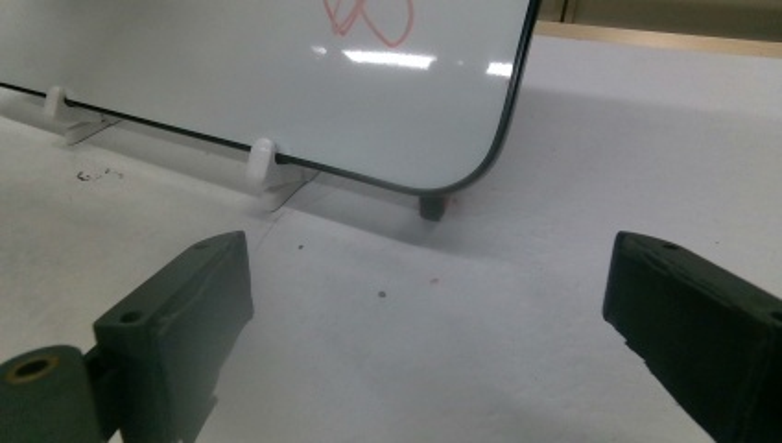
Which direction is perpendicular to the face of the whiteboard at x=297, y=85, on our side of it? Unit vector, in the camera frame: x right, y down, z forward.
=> (-0.38, 0.05, -0.92)
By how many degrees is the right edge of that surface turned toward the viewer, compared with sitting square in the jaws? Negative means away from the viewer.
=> 23
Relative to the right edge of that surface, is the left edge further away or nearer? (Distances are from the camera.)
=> further away
